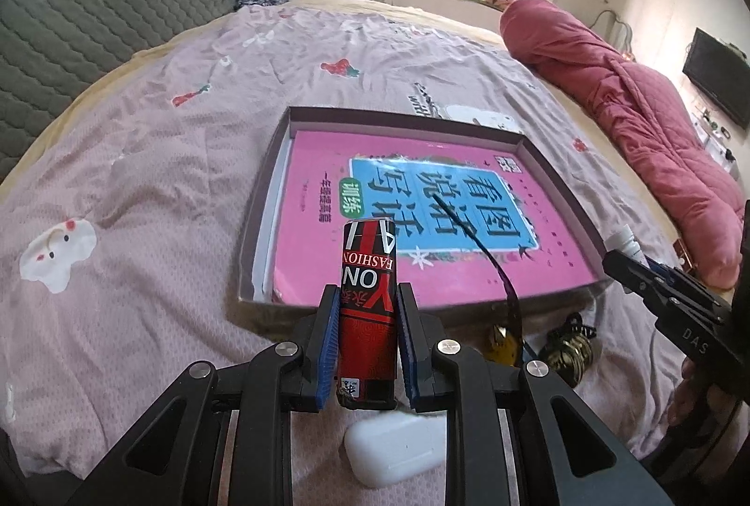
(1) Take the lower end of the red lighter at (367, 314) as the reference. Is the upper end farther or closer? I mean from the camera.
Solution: Farther
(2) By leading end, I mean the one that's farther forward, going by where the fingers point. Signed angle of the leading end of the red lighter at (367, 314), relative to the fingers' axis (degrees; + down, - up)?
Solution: -48
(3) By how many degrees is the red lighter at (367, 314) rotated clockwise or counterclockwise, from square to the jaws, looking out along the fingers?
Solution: Clockwise by 2 degrees
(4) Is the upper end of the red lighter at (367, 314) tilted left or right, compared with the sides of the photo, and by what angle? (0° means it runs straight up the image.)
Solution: Right by 1 degree
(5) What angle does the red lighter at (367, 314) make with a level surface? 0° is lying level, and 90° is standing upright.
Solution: 14 degrees
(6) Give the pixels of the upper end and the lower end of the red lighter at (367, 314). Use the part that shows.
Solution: (370, 218) and (365, 409)
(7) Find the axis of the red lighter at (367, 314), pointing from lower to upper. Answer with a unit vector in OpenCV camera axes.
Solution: [0.01, -0.94, 0.35]
